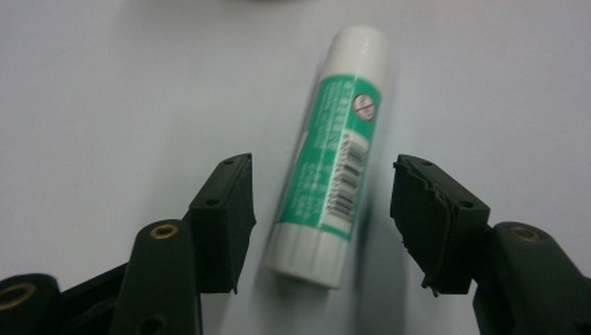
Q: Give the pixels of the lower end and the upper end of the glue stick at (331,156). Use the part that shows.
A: (302,280) and (362,26)
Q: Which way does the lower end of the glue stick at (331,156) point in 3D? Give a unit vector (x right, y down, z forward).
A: [-0.25, 0.91, -0.34]
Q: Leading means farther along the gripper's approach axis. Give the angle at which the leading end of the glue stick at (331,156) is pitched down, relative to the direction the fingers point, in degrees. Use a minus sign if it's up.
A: -52
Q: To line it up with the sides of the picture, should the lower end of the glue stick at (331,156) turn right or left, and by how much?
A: Turn it right by 13 deg
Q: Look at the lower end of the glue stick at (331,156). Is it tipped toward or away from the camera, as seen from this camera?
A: Toward
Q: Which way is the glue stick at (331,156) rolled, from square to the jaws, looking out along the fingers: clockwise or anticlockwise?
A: Clockwise
